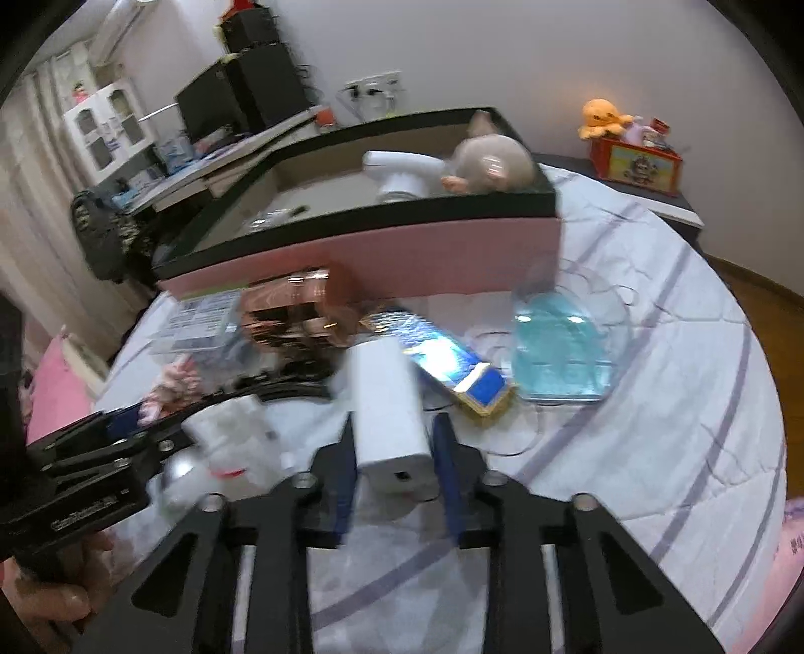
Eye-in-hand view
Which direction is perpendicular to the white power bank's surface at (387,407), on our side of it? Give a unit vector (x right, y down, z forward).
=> (-0.21, -0.66, -0.72)
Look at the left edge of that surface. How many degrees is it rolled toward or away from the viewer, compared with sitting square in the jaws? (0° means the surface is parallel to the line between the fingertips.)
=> Away from the viewer by 13 deg.
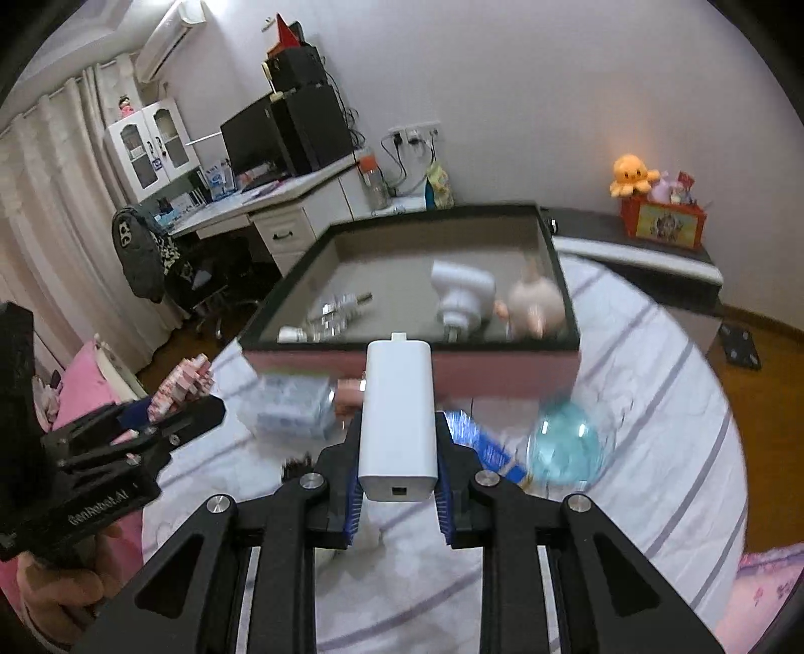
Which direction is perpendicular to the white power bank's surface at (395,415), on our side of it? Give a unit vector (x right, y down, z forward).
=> (-0.07, -0.66, -0.74)
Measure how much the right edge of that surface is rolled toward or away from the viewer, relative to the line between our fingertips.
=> Toward the viewer by 5 deg.
